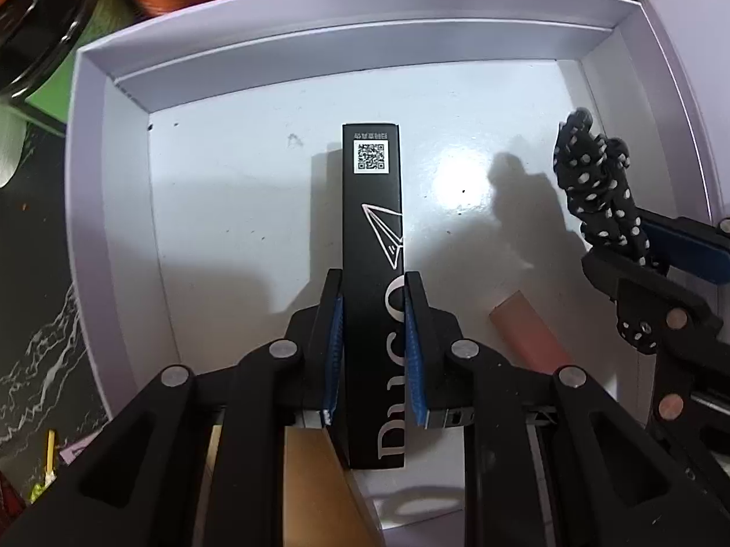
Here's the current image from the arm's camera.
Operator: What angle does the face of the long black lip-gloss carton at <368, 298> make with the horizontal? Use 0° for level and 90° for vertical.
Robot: 4 degrees
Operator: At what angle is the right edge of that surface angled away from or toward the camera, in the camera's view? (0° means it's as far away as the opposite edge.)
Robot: 3 degrees away
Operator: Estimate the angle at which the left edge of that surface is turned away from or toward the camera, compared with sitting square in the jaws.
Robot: 2 degrees toward
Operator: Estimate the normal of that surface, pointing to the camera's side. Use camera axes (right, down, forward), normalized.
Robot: (0.04, 0.03, -1.00)
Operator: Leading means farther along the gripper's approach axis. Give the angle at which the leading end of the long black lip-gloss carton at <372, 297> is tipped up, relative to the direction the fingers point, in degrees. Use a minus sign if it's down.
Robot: 63
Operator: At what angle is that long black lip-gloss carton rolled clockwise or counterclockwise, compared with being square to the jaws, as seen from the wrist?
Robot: 1 degree counterclockwise
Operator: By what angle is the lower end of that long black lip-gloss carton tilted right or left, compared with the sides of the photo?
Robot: 1 degree right
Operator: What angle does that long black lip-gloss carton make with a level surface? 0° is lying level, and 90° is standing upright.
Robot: 2 degrees
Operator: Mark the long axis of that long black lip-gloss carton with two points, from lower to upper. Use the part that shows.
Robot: <374, 468> and <371, 124>
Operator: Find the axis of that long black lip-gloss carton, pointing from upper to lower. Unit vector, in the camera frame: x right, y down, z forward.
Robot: (0.01, 1.00, 0.03)
